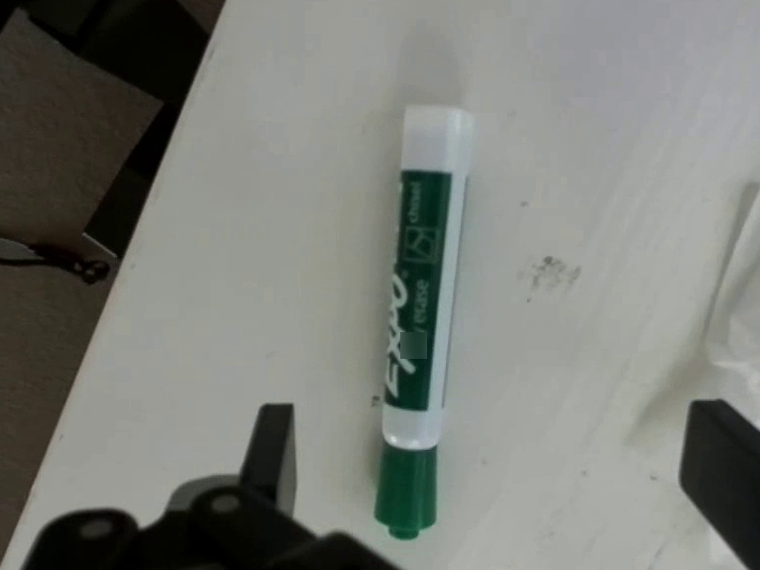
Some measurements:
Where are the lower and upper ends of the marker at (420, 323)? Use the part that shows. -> (404, 539) and (437, 106)
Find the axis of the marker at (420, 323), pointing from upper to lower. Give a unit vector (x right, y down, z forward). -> [-0.06, 0.99, 0.14]
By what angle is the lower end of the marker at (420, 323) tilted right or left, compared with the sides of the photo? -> Left by 4°
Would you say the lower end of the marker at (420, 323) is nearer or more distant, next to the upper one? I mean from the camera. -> More distant
